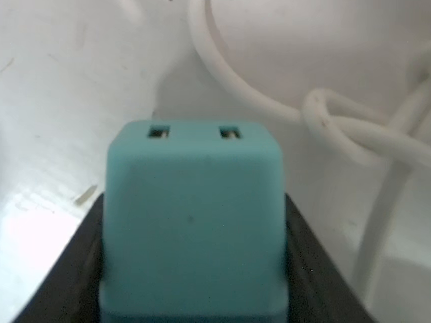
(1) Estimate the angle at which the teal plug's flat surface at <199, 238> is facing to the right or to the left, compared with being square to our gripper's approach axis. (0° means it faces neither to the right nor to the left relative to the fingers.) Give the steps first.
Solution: Normal (right, down, forward): [0.09, 0.27, -0.96]
Fingers: [-0.06, -0.75, 0.66]
Result: 1° to the right.
